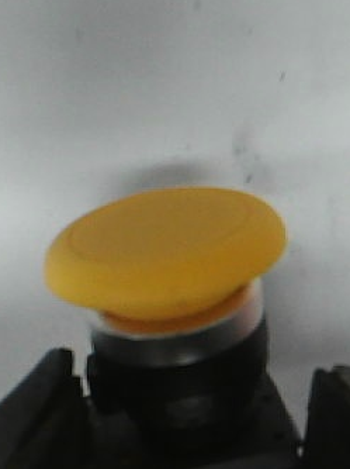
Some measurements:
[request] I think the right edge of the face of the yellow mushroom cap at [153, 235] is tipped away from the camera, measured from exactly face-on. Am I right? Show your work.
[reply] Normal (right, down, forward): [-0.11, -0.91, -0.39]
Result: No.
